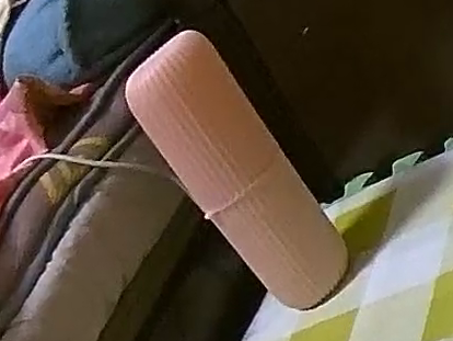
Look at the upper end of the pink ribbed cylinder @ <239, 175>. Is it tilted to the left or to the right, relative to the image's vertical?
left
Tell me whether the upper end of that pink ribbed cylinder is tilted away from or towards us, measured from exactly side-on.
towards
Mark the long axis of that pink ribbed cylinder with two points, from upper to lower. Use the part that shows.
<154, 51> and <330, 295>
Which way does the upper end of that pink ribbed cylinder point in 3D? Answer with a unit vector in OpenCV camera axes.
(-0.61, -0.75, -0.27)
